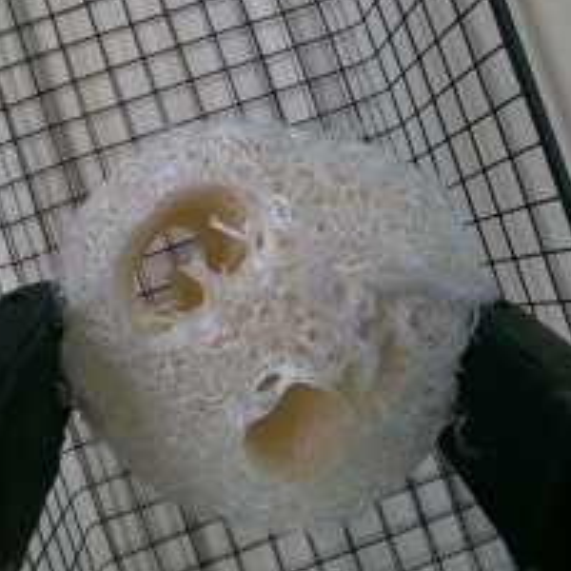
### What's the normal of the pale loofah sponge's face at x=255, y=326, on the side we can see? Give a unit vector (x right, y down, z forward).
(0.06, 0.11, -0.99)

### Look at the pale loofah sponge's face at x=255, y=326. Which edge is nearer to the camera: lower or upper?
The upper edge

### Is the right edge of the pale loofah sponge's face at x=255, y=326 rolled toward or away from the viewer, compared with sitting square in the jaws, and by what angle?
6° toward the viewer

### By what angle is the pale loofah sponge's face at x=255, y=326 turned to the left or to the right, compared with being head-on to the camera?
1° to the right

